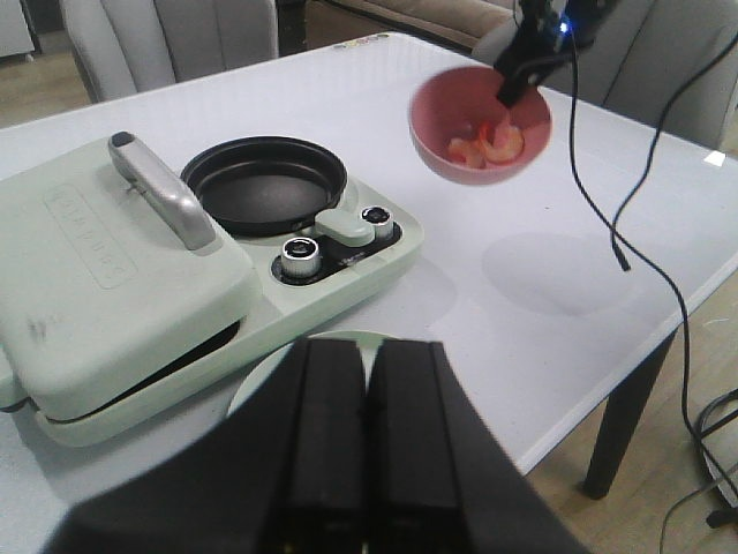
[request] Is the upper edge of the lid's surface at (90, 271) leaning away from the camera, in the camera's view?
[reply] yes
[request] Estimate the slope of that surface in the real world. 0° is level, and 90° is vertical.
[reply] 9 deg
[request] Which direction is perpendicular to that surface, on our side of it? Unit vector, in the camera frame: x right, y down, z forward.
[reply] x=-0.05, y=-0.66, z=-0.75
